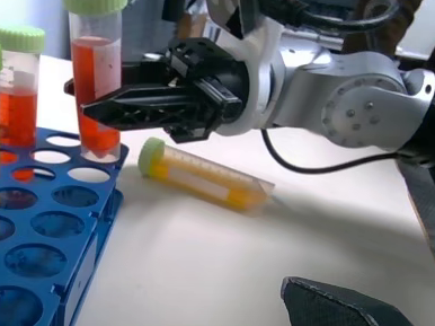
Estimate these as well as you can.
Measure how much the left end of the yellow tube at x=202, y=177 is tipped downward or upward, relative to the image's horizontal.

21° up

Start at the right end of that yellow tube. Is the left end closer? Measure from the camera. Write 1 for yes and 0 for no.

0

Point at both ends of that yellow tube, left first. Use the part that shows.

x=139, y=154 and x=266, y=202

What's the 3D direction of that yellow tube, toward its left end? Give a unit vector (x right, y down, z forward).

[-0.92, -0.36, 0.15]

